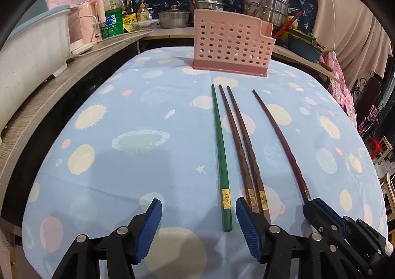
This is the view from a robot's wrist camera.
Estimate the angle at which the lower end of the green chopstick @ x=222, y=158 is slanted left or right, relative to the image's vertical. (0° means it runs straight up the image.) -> 6° right
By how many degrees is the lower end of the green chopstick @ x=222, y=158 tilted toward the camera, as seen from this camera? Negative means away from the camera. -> 46
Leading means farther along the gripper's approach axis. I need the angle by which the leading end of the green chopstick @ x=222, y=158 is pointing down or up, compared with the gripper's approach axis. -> 40° up
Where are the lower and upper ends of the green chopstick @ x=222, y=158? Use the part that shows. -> x=227, y=231 and x=212, y=84
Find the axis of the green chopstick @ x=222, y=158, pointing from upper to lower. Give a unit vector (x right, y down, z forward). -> (-0.01, 0.74, -0.67)
